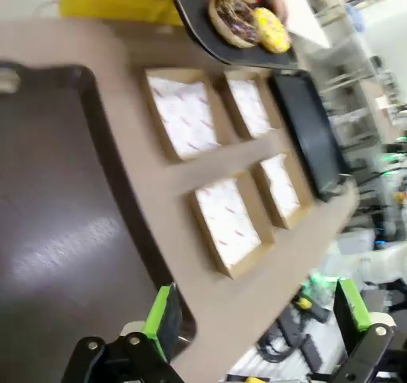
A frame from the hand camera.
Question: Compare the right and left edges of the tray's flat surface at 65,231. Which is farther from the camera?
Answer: The right edge.

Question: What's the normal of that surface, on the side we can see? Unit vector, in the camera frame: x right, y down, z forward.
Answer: (0.63, -0.22, -0.75)

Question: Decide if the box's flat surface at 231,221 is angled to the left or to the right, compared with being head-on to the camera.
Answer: To the right.

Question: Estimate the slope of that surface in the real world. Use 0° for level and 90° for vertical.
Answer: 1°.

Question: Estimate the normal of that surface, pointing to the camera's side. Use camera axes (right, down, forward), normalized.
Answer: (0.63, -0.23, -0.74)

